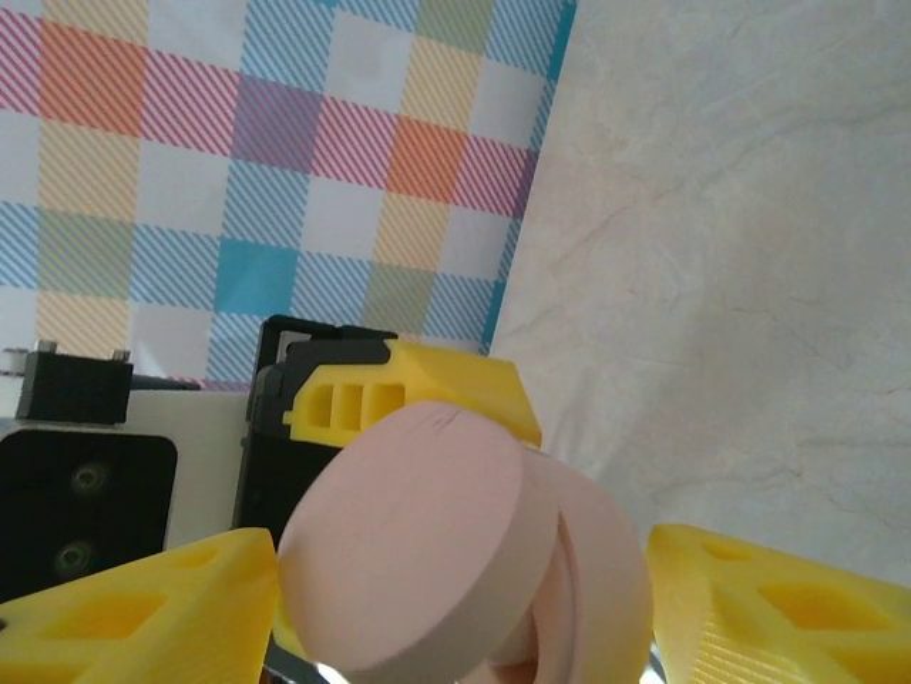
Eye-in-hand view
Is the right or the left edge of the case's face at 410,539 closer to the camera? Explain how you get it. Normal (right, down, forward): x=-0.54, y=-0.64, z=-0.55
Result: right
